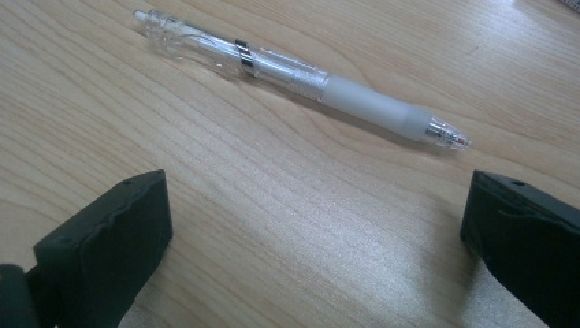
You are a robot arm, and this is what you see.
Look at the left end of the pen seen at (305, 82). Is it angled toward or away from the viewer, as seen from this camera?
away

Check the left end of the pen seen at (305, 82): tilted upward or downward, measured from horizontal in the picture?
up

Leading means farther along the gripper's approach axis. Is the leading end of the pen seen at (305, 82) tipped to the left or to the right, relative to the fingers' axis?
left

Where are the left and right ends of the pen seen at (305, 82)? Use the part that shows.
(133, 20) and (470, 141)

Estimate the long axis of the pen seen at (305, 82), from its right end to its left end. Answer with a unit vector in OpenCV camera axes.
x=-0.89, y=-0.39, z=0.22

